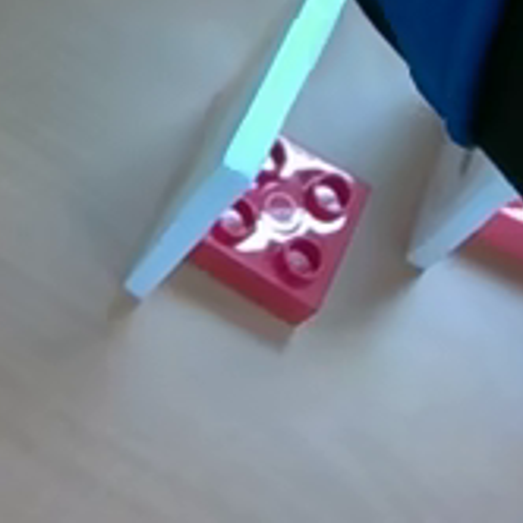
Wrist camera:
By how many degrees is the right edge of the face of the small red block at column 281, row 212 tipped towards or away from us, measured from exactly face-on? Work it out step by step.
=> Normal (right, down, forward): (0.11, -0.29, -0.95)
Result: away by 7 degrees
